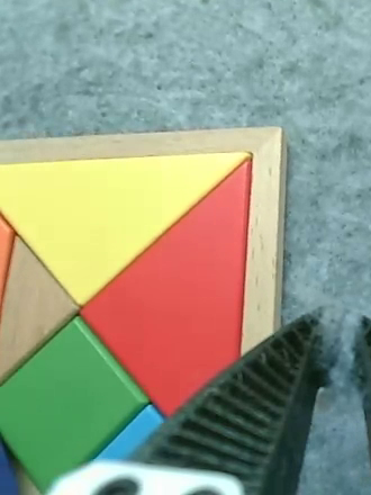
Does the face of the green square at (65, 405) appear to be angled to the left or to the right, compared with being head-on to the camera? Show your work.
Normal (right, down, forward): [-0.37, -0.29, -0.89]
Result: left
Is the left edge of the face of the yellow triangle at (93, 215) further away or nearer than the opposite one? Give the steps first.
Normal (right, down, forward): [-0.36, -0.30, -0.88]
Result: further away
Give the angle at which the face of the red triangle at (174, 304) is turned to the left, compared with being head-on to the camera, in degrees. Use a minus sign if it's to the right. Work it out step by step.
Normal (right, down, forward): [-0.35, -0.29, -0.89]
Result: 22
